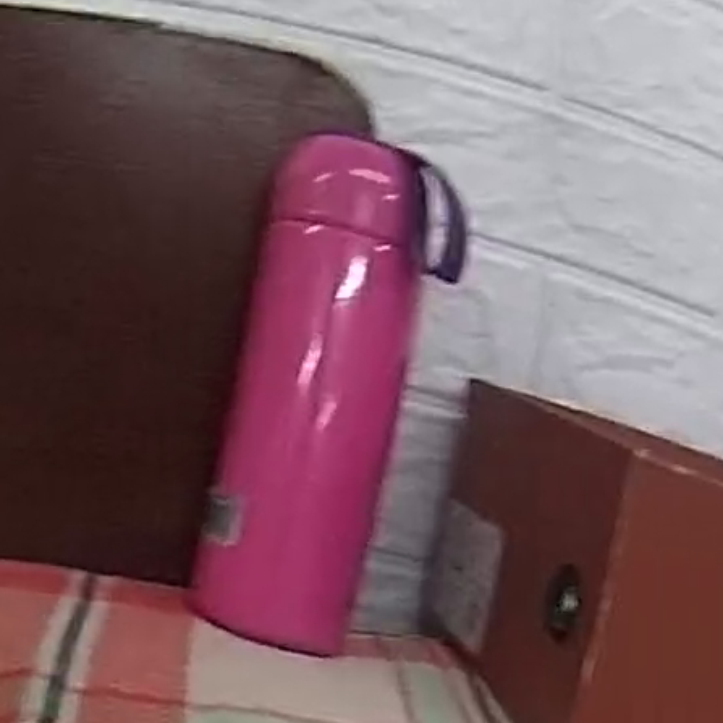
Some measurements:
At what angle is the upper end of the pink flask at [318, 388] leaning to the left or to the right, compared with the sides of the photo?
13 deg right

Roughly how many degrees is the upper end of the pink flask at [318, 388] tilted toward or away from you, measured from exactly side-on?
7 deg away

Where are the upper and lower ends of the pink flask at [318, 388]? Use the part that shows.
[366, 137] and [254, 639]

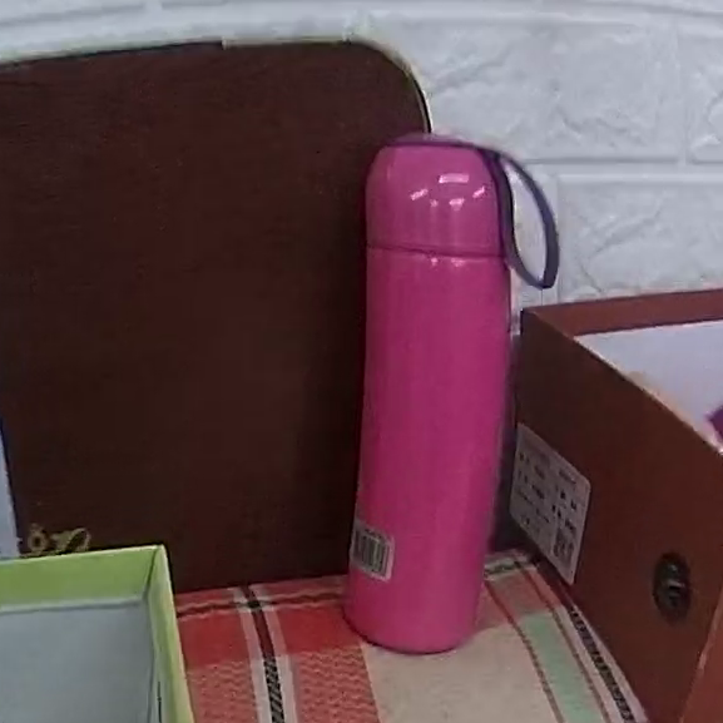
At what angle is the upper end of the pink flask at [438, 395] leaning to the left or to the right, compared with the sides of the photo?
3 deg right

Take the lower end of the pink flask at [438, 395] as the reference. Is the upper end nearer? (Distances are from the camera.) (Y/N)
Y

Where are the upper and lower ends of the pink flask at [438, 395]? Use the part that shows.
[435, 136] and [405, 653]

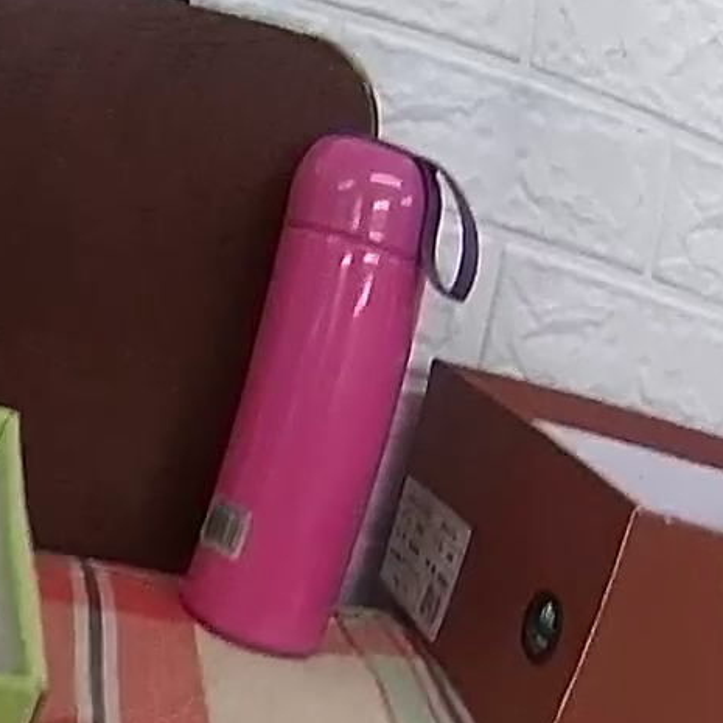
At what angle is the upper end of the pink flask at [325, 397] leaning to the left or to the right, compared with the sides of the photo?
16 deg right

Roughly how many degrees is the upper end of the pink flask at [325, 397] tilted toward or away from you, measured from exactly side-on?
0 deg

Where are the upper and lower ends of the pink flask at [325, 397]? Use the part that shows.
[387, 145] and [240, 643]

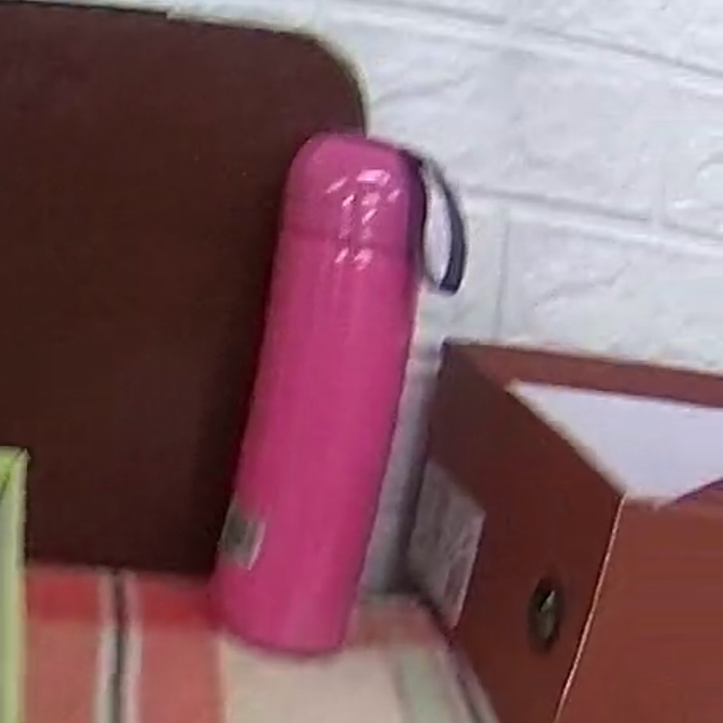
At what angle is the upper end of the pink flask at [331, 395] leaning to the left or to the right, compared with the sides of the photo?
10 deg right

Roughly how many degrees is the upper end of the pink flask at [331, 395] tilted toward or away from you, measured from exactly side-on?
5 deg toward

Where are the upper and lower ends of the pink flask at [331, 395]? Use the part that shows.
[362, 136] and [272, 650]

